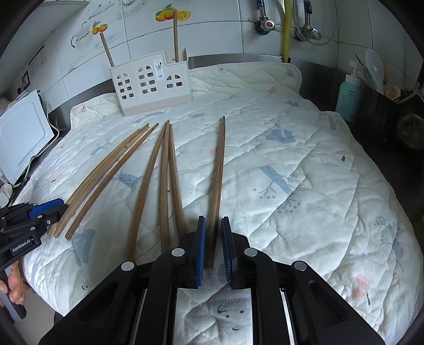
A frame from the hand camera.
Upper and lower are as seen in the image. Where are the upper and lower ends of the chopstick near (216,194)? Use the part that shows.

(224,116) and (208,271)

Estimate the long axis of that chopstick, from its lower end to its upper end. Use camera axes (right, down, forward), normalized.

x=0.10, y=-0.69, z=0.72

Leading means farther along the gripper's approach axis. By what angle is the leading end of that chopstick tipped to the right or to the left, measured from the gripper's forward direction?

To the right by 7 degrees.

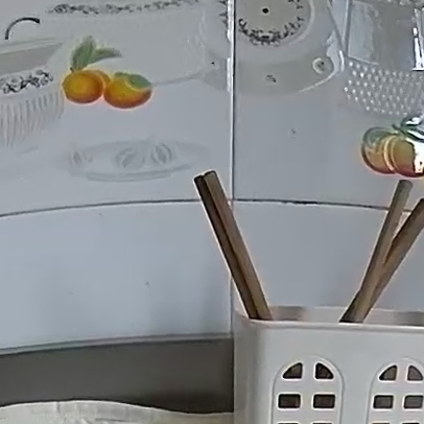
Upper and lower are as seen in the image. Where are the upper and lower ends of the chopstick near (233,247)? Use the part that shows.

(203,173) and (261,322)

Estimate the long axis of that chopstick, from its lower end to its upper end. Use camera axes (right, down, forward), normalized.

x=-0.35, y=-0.92, z=-0.19

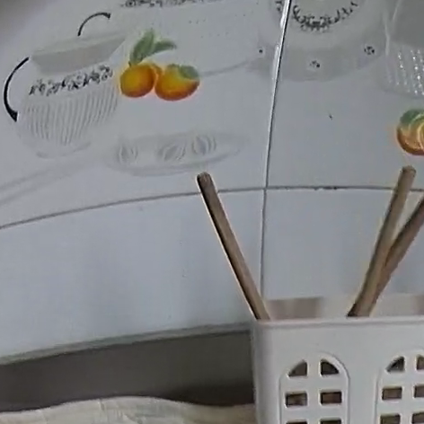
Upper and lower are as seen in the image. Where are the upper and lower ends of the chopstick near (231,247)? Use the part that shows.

(201,172) and (264,321)

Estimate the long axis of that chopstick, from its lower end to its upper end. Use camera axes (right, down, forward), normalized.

x=-0.41, y=-0.89, z=-0.18

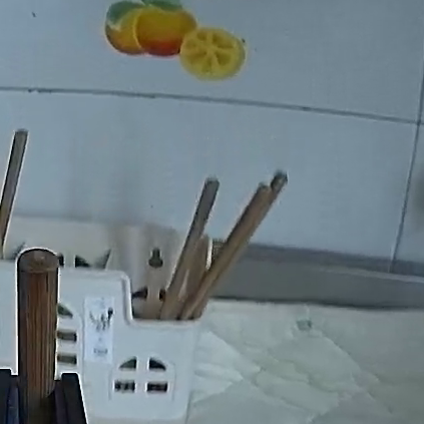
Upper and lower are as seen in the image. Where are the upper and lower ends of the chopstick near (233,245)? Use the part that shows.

(281,170) and (183,319)

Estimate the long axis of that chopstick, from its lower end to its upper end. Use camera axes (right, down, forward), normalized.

x=0.35, y=-0.61, z=-0.71

